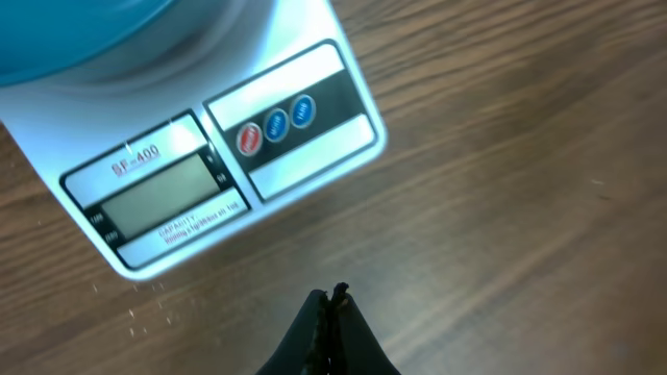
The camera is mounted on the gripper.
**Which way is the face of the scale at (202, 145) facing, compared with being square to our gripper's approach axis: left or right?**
Right.

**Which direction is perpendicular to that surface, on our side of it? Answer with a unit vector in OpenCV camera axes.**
x=0.18, y=0.23, z=-0.96

